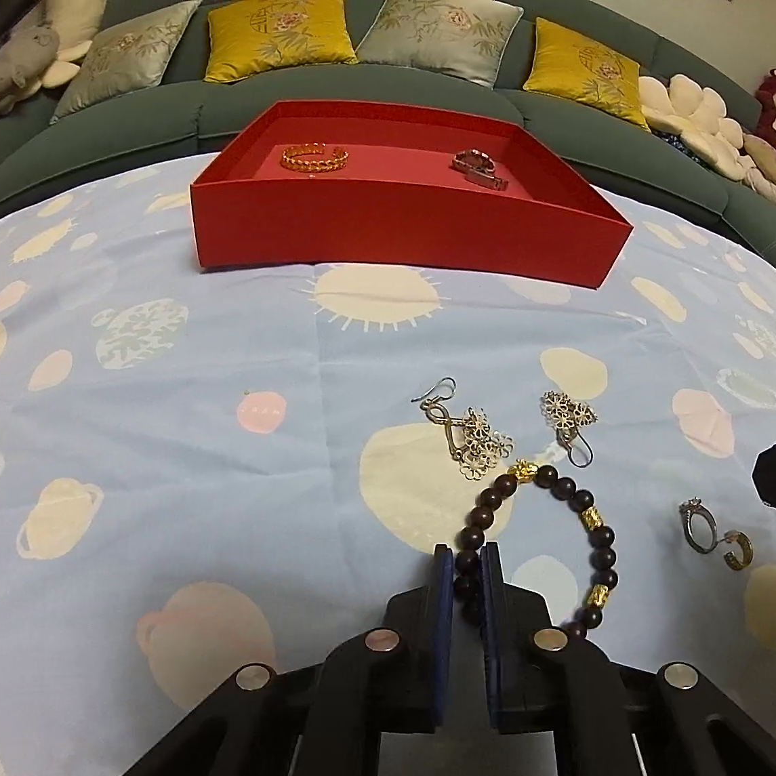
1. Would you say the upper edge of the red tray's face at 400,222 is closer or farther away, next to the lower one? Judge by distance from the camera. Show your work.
Normal (right, down, forward): [0.08, 0.76, -0.64]
Result: closer
